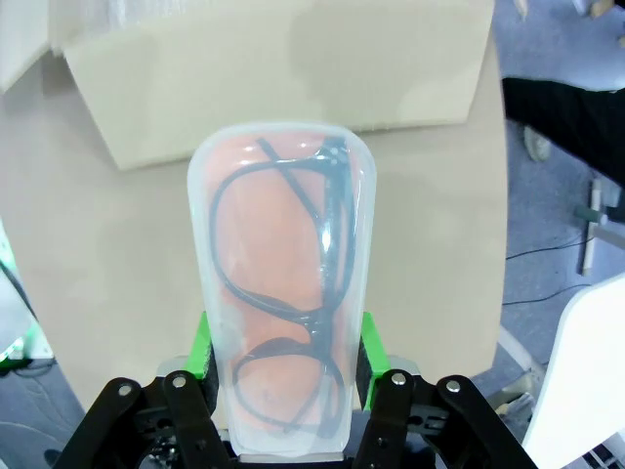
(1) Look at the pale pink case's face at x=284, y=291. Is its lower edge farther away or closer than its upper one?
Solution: farther away
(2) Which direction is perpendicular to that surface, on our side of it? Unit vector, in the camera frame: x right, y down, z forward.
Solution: [0.08, 0.23, -0.97]
